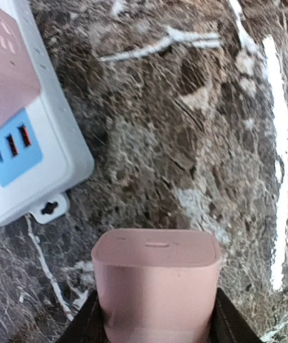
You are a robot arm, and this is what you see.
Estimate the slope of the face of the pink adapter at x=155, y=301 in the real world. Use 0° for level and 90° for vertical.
8 degrees.

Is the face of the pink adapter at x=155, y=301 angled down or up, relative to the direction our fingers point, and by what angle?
15 degrees up.

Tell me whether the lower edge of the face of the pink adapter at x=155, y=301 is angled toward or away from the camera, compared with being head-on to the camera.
Away.

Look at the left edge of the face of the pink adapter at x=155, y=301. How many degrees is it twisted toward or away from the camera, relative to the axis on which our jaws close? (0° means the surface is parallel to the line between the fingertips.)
4 degrees away.

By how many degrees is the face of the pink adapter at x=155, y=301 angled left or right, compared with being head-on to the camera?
6 degrees left.

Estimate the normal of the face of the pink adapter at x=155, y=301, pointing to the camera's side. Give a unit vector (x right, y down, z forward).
(-0.12, 0.16, -0.98)

